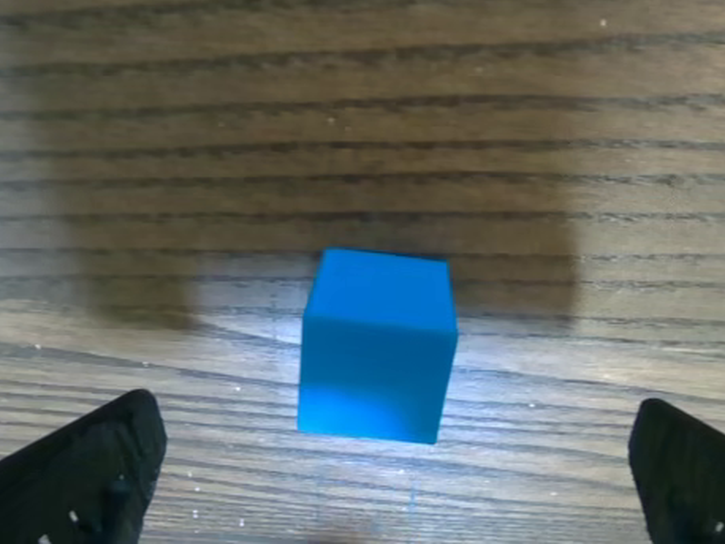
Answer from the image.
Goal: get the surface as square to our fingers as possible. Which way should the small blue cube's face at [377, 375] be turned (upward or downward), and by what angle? Turn it down by 5 deg
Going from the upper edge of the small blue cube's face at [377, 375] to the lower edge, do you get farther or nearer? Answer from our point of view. Farther
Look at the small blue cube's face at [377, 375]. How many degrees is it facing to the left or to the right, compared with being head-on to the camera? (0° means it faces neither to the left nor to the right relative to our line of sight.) Left by 2 deg
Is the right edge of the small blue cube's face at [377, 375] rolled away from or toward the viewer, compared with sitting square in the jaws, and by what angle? Away by 1 deg
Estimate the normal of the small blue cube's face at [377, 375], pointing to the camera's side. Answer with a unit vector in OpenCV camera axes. x=-0.06, y=0.40, z=-0.91
